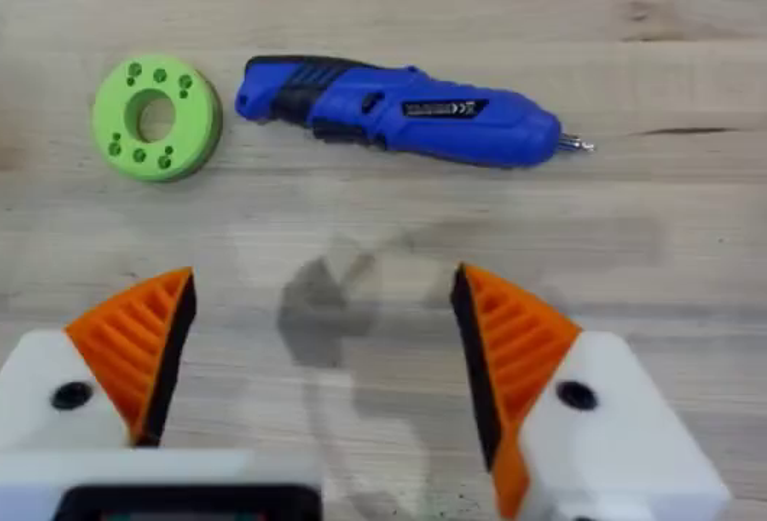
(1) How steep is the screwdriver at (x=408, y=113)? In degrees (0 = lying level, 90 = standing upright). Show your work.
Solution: Ends: right (x=593, y=149); left (x=238, y=80)
Axis, left to right (right, down, forward): (0.97, 0.24, -0.03)
Up: (-0.01, 0.01, -1.00)
Result: 1 degree
